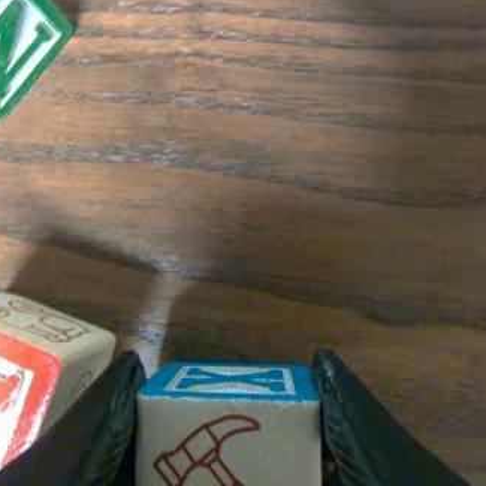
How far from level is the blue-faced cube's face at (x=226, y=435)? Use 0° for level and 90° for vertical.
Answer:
6 deg.
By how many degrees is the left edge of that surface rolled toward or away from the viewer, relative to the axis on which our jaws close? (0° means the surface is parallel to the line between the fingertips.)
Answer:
0 deg.
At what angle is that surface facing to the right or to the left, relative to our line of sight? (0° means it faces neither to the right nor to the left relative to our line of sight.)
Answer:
To the right by 1 deg.
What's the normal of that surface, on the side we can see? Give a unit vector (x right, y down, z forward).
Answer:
[0.04, -0.08, -1.00]
